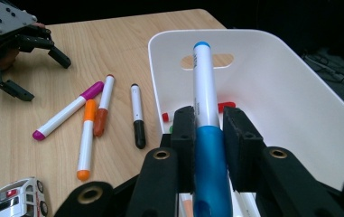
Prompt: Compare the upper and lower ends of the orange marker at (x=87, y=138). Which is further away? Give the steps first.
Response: Ends: lower (x=82, y=180); upper (x=91, y=99)
Axis, upper to lower (right, down, forward): (0.15, 0.78, -0.60)
Result: upper

